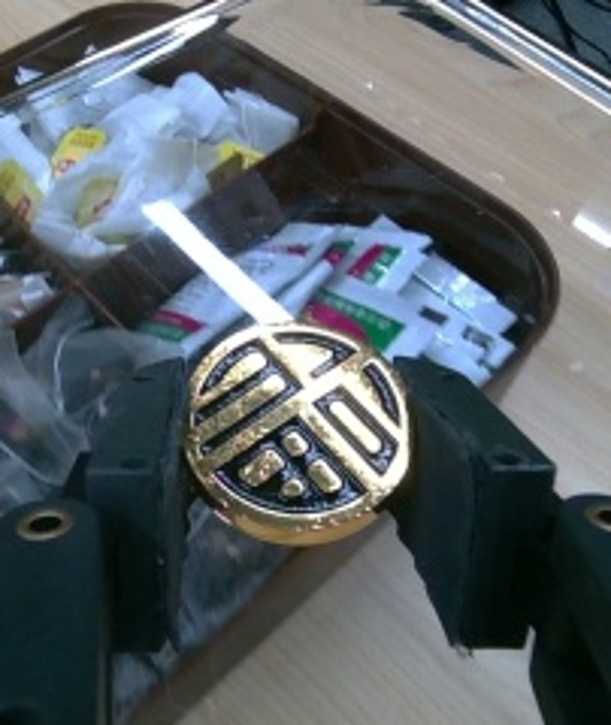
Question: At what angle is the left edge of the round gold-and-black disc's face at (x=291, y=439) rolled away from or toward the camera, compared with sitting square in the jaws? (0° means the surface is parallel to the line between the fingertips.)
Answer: Away from the camera by 4 deg.

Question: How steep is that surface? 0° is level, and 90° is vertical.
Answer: 4 deg.

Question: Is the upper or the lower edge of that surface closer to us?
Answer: The lower edge.

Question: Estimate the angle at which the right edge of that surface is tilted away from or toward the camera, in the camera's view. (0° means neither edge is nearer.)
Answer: Away from the camera by 1 deg.

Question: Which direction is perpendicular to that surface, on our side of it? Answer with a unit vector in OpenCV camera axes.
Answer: [0.03, -0.47, -0.88]

